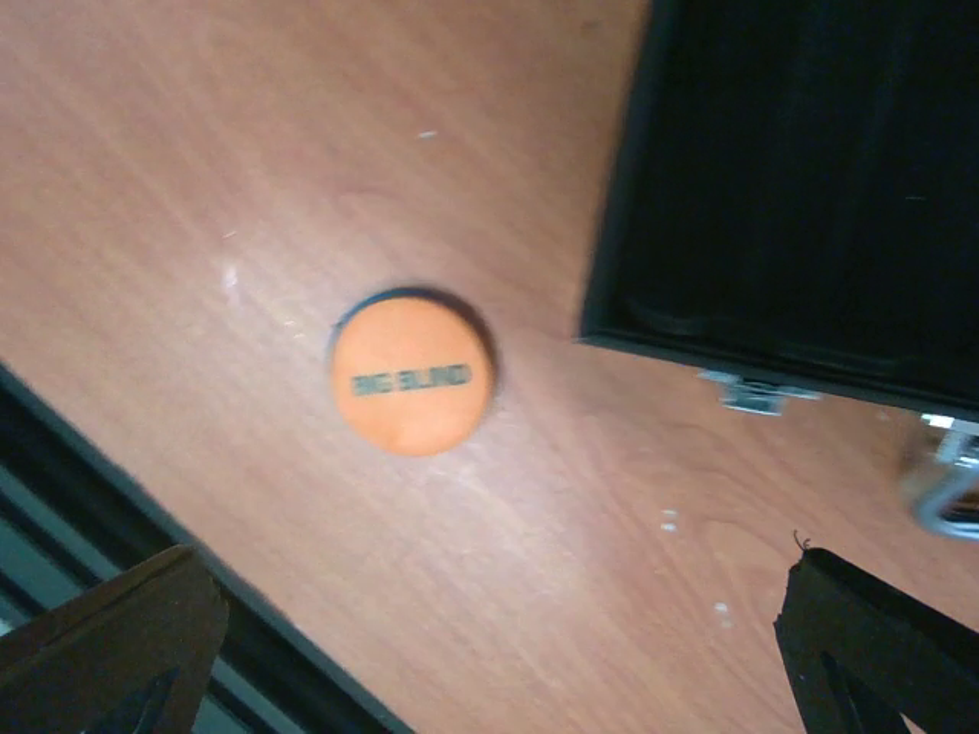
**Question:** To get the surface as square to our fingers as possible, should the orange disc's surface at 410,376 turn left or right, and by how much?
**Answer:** Turn it right by 6°

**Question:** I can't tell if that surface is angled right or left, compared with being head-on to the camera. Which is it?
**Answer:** Left

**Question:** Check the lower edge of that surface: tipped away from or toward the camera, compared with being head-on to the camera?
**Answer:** Away

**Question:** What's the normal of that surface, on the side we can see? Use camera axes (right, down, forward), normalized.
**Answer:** x=-0.12, y=0.23, z=-0.97

